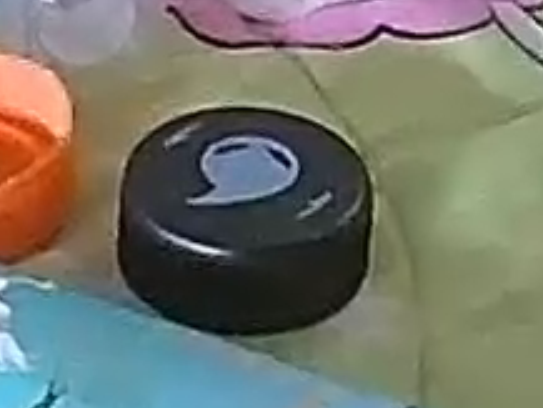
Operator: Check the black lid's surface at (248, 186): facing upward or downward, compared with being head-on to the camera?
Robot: Upward.
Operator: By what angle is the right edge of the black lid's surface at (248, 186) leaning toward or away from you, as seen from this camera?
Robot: Away from me by 5 degrees.
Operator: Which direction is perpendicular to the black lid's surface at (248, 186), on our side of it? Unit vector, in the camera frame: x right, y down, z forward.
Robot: (0.06, -0.77, -0.63)
